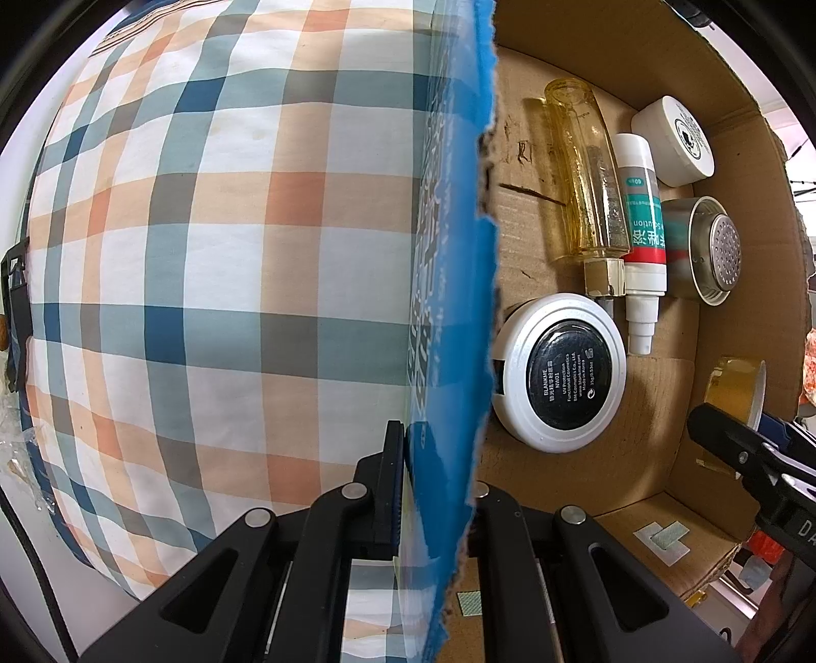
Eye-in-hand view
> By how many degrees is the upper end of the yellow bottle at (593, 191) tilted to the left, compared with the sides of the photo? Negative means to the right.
10
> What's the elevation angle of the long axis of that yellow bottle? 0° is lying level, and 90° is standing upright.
3 deg
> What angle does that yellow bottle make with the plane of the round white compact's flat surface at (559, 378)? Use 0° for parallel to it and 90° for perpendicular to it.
3 deg
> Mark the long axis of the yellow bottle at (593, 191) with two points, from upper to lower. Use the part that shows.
(564, 78) and (603, 309)
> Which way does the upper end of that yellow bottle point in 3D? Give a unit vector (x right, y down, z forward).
x=0.00, y=-1.00, z=-0.03
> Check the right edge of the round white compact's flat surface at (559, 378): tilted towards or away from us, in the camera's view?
Away from us
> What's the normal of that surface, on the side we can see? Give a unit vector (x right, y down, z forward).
x=0.11, y=-0.03, z=-0.99
